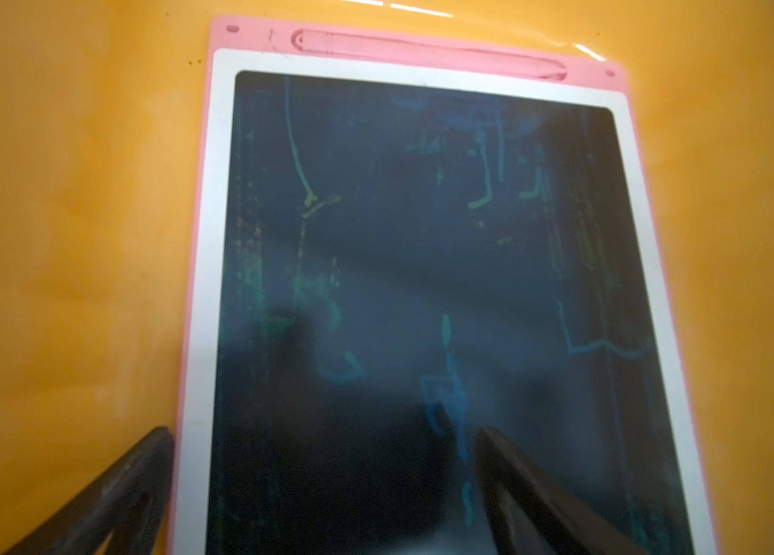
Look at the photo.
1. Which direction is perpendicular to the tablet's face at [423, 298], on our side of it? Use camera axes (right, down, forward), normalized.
x=0.32, y=-0.14, z=-0.94
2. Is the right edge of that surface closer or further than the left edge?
further
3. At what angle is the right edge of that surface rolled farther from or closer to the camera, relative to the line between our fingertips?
farther from the camera by 8°
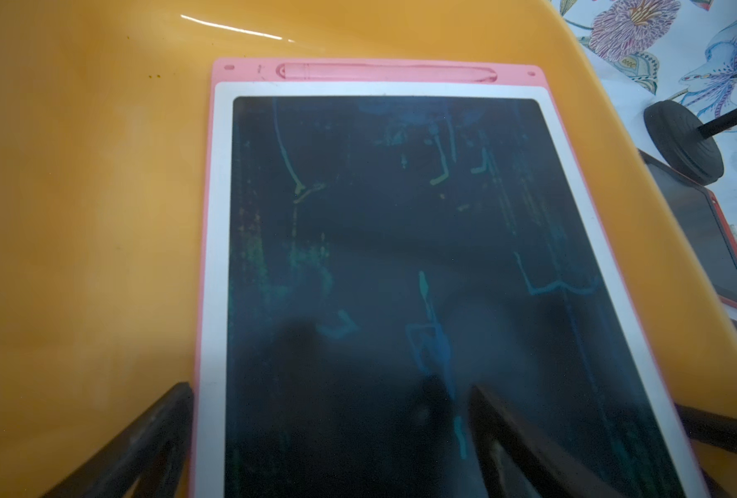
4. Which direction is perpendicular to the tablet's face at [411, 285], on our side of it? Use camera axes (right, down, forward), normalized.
x=0.21, y=-0.29, z=-0.93
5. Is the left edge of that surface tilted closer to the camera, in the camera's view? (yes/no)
yes
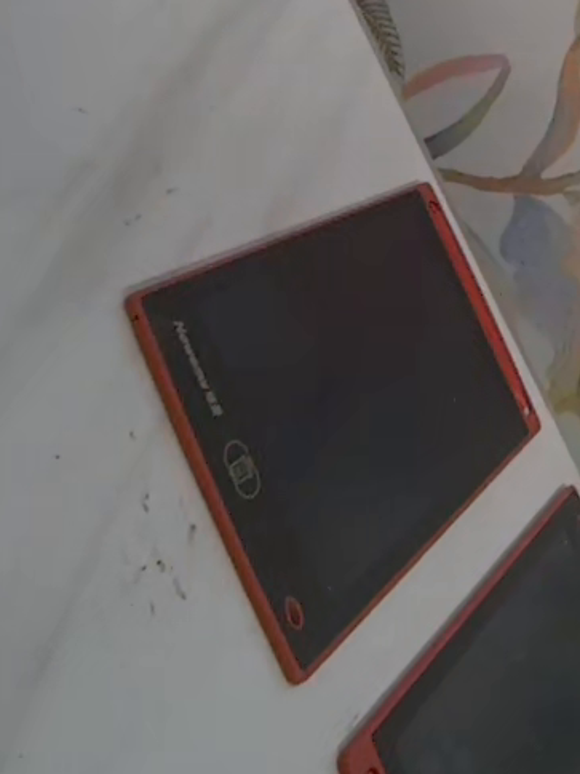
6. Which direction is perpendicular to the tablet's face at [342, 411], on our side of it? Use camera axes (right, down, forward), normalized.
x=0.71, y=-0.34, z=-0.62
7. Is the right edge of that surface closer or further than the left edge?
further
